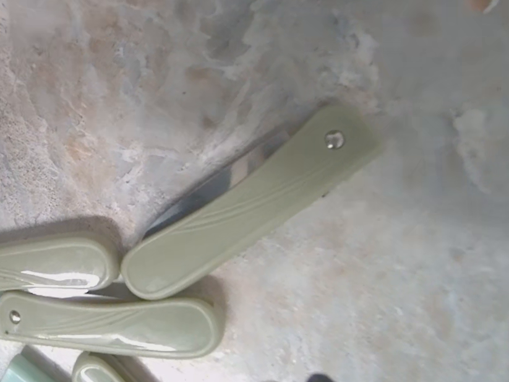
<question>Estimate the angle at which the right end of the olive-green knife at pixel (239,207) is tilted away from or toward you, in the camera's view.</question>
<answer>11° toward</answer>
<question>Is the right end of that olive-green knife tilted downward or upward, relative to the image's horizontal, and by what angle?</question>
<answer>35° up</answer>
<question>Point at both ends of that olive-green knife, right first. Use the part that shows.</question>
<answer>(364,120) and (127,285)</answer>
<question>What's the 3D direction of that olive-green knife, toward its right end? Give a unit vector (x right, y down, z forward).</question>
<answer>[0.81, -0.57, -0.13]</answer>
